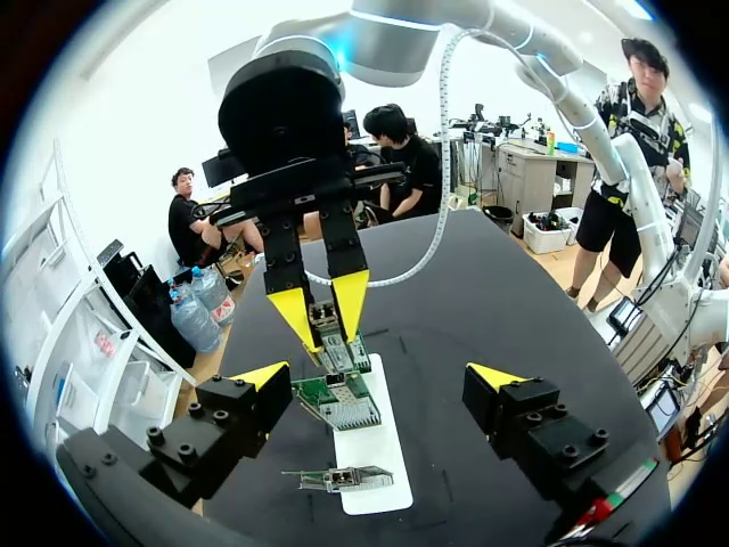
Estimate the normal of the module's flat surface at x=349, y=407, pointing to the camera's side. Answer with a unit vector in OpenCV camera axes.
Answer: x=0.15, y=0.59, z=-0.79
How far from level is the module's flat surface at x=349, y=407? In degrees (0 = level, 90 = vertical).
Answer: 89 degrees
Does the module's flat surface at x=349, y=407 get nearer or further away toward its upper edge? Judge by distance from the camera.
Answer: Nearer
